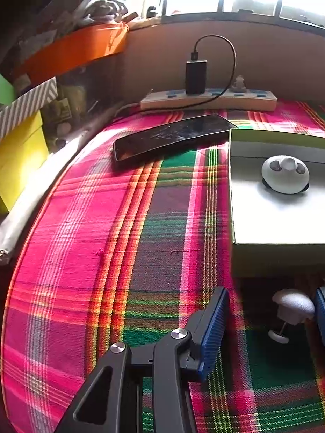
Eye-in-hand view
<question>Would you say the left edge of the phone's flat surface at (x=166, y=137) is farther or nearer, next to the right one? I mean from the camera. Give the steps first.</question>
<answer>Normal (right, down, forward): [-0.21, -0.69, -0.69]
Result: farther</answer>
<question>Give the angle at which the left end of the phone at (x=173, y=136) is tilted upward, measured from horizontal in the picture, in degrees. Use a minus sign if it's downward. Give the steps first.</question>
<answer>Ends: left (x=113, y=153); right (x=236, y=126)
Result: -12</answer>
